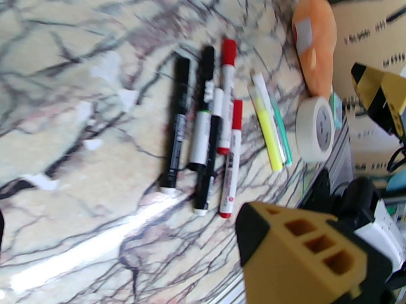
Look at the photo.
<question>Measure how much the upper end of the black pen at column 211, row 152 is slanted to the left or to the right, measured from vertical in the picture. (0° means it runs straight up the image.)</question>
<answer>11° right.</answer>
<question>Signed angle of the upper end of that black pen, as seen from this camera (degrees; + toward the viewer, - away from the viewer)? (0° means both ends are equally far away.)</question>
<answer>-7</answer>
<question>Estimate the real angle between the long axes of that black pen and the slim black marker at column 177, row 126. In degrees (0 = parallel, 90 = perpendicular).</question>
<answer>5°.</answer>
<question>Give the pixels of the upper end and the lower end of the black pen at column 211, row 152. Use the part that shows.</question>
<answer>column 220, row 88 and column 197, row 215</answer>
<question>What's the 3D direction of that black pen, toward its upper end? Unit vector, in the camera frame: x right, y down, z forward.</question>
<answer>(0.17, -0.98, 0.11)</answer>
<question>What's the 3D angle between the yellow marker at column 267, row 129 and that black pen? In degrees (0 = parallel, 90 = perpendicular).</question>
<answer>39°.</answer>
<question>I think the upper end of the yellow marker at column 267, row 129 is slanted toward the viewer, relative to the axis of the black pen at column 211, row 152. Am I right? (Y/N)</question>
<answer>Y</answer>
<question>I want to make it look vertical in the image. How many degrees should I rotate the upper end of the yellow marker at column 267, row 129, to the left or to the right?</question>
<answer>Turn it 17° right.</answer>
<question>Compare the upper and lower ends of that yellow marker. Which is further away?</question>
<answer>Lower.</answer>
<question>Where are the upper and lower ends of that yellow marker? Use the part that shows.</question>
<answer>column 252, row 87 and column 279, row 171</answer>
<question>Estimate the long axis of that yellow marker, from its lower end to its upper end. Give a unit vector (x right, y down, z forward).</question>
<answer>(-0.36, -0.89, -0.29)</answer>
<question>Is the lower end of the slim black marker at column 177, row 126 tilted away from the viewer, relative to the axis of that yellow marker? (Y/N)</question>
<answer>N</answer>
